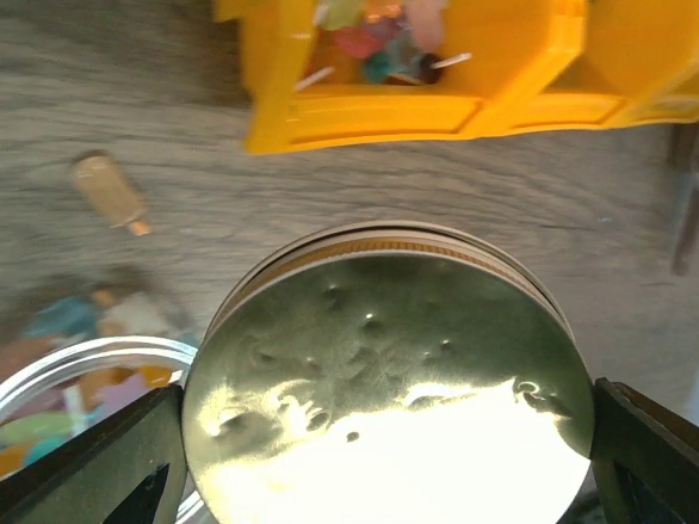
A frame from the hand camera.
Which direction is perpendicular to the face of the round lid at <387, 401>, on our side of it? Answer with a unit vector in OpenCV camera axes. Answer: x=-0.04, y=0.25, z=-0.97
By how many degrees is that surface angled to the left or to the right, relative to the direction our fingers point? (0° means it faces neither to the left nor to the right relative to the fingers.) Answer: Right by 2°.
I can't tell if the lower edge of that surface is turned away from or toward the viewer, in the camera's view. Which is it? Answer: Away.
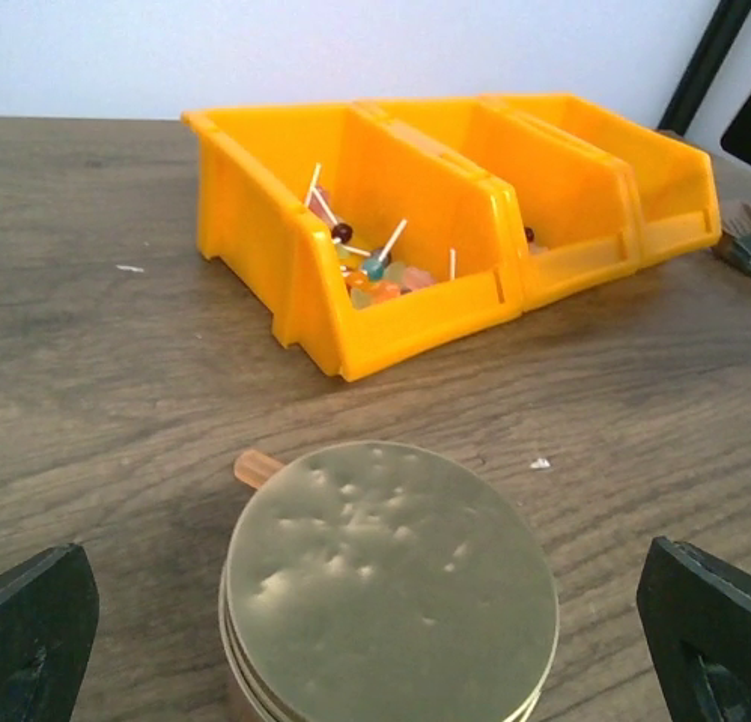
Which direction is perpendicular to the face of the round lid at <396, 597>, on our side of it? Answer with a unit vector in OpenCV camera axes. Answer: x=0.17, y=-0.76, z=-0.62
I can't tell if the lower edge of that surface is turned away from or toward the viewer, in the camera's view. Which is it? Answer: Toward.
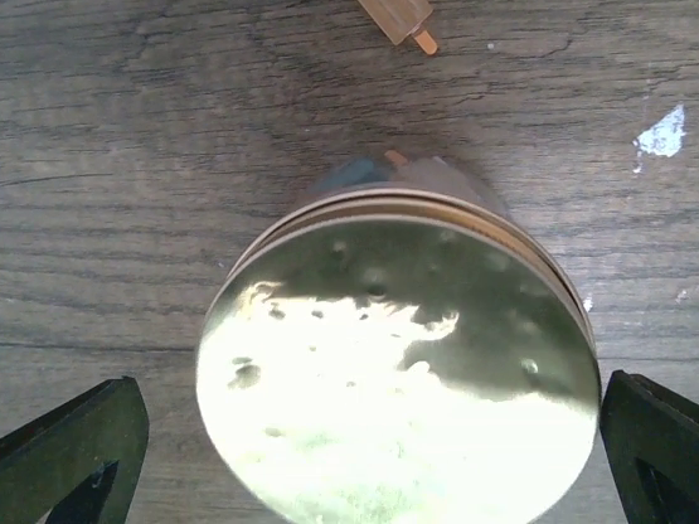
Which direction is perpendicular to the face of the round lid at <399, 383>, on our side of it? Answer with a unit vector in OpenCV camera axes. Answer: x=-0.13, y=0.35, z=-0.93
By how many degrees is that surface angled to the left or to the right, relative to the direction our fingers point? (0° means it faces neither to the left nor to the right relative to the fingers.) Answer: Left by 5°.
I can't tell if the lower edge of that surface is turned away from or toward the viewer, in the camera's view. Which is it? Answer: Away.
